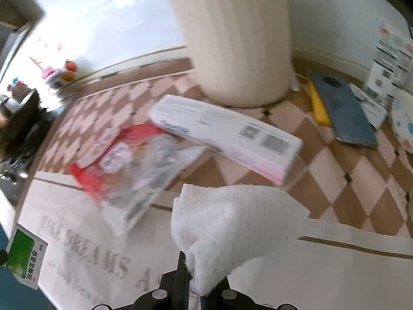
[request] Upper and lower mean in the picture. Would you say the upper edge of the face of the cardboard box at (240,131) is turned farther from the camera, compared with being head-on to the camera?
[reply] Yep
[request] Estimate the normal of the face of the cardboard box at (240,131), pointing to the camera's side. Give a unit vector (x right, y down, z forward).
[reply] [-0.21, -0.55, -0.81]
